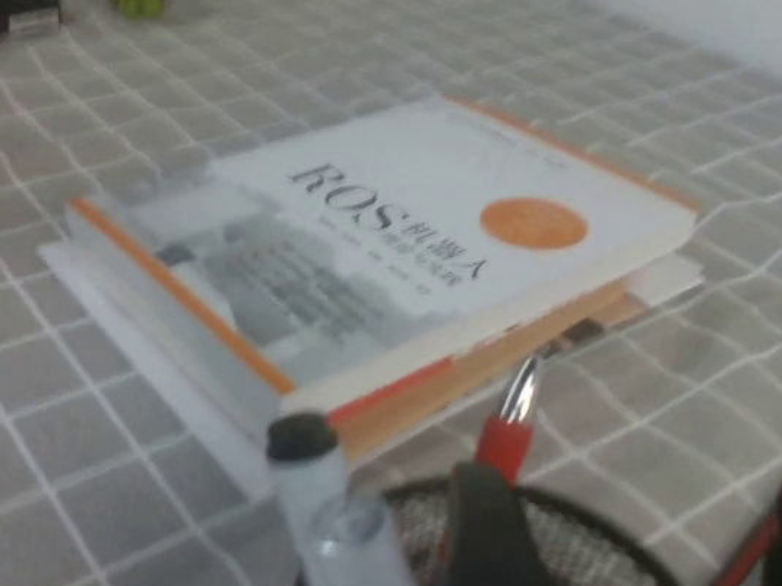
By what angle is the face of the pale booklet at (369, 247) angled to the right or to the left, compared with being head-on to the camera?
to the right by 8°

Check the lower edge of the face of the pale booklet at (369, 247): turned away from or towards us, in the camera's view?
towards us

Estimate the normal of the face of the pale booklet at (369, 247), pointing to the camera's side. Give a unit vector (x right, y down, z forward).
x=0.09, y=-0.83, z=-0.56

